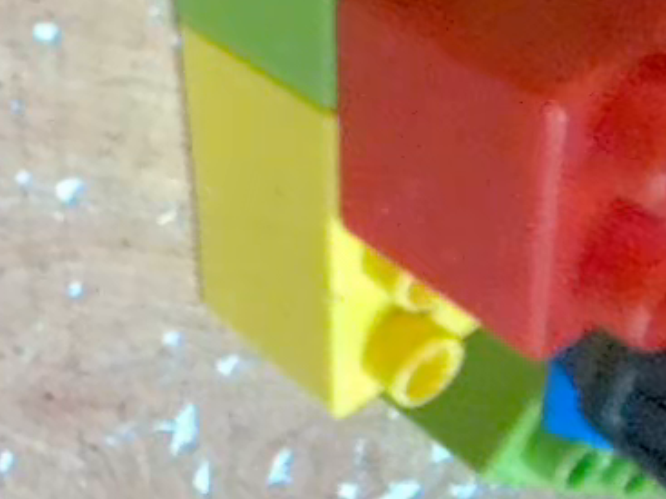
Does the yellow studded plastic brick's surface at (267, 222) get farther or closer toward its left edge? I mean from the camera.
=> Farther.
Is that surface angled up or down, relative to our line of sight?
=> Down.
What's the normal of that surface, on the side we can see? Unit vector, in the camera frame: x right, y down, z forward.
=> x=-0.61, y=0.59, z=-0.53
